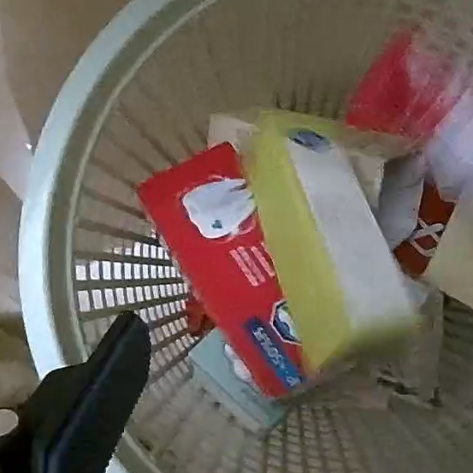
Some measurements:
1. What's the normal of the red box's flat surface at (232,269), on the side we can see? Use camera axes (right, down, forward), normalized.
[-0.11, -0.44, -0.89]
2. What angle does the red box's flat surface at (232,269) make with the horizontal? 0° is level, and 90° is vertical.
22°
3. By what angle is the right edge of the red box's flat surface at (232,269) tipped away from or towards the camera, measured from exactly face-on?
Towards by 7°
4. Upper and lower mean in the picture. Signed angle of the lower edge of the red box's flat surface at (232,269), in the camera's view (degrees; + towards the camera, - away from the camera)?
23
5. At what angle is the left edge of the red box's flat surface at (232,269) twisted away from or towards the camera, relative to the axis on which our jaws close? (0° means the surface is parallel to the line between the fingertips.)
0°
